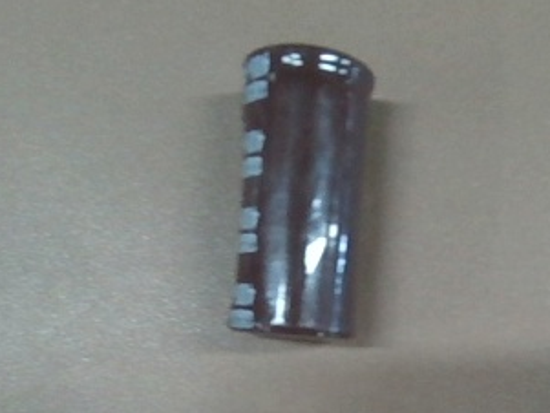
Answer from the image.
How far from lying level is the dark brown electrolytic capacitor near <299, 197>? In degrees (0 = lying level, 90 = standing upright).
0°.
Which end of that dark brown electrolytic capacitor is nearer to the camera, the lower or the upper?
Lower.
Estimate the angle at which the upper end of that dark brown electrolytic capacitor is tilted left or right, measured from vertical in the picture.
6° right.
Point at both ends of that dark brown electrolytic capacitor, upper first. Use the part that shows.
<314, 46> and <286, 335>
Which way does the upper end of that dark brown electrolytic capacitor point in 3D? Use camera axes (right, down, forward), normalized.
x=0.11, y=-0.98, z=0.18
